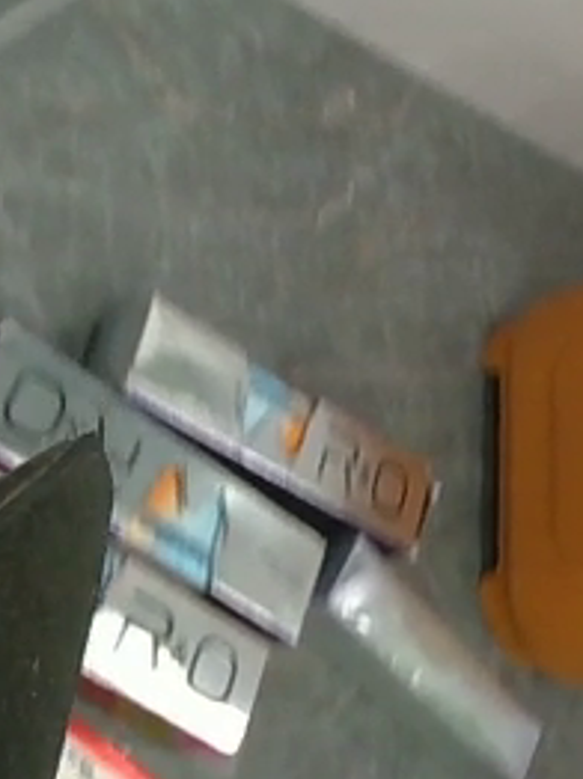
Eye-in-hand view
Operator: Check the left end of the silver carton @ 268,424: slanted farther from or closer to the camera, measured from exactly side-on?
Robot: Closer.
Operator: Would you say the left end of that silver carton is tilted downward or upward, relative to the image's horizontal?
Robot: Up.
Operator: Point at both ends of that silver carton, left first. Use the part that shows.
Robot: 102,327 and 431,518
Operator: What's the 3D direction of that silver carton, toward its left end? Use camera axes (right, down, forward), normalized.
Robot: [-0.71, -0.44, -0.56]
